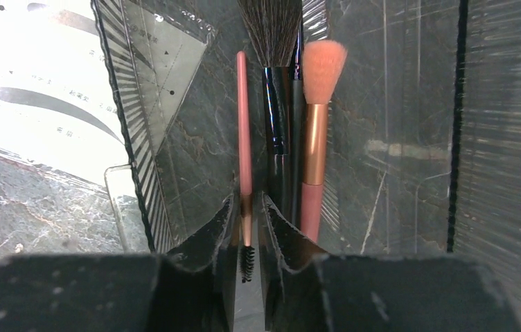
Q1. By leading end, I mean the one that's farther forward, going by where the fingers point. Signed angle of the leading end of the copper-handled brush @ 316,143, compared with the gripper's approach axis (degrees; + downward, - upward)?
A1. -56

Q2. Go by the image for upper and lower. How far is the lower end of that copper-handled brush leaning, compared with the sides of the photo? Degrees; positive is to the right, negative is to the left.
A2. -4

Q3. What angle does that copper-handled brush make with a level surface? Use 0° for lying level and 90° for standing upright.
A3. 2 deg

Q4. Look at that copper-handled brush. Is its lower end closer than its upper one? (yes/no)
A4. no

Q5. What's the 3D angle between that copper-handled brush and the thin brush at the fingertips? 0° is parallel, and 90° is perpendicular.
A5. 4 deg

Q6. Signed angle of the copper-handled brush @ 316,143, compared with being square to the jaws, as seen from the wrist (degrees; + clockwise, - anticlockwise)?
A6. 0

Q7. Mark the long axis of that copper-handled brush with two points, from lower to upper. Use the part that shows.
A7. 309,241 and 322,40

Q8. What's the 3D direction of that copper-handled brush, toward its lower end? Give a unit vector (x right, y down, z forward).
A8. (-0.01, 0.96, 0.28)

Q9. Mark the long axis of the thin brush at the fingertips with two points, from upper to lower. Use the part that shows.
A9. 241,51 and 249,282

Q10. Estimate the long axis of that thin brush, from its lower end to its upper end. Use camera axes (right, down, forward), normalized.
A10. (-0.02, -0.98, -0.22)

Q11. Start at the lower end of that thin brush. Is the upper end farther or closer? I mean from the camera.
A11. closer

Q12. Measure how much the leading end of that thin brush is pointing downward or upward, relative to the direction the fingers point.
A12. 52 deg up

